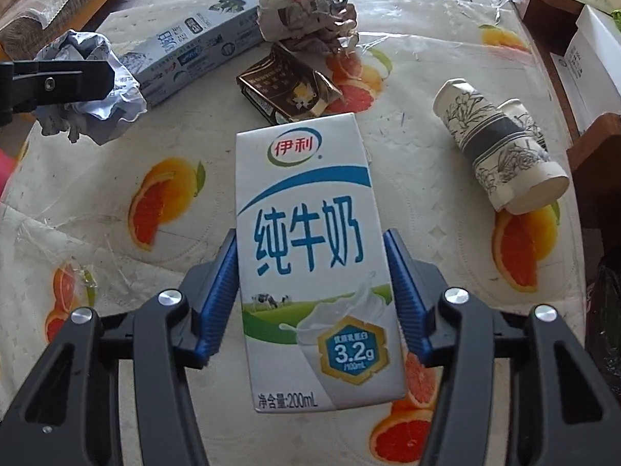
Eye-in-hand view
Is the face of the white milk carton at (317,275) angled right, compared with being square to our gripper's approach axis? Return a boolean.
False
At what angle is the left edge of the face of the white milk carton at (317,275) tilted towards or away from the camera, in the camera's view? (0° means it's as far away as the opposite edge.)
Away from the camera by 7 degrees
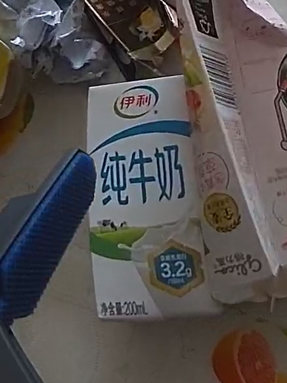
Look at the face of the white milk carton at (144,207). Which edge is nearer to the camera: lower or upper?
The lower edge
